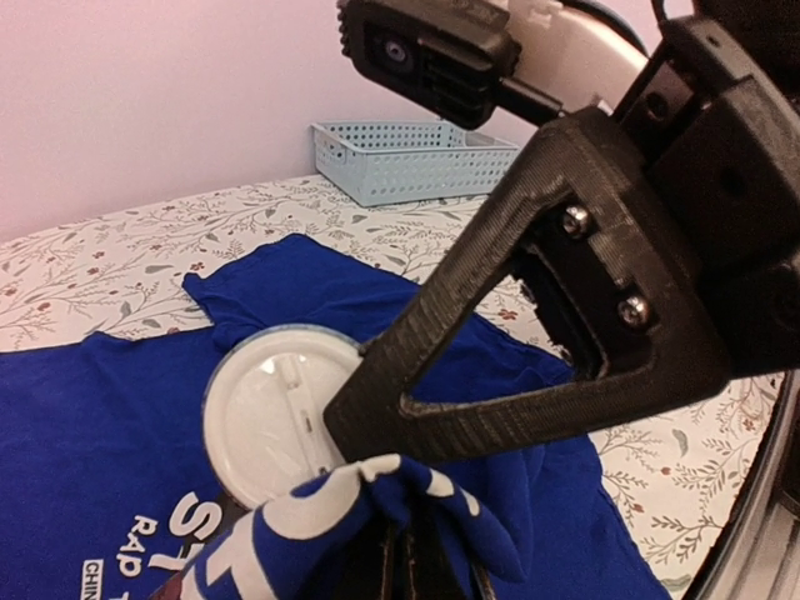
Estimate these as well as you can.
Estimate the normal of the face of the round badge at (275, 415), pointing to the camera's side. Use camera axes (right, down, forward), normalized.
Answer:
(0.03, -0.26, -0.97)
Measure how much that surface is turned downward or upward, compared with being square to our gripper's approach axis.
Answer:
up by 41°
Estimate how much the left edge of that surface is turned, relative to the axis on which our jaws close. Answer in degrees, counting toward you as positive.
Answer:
1
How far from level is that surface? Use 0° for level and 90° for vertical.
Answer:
42°
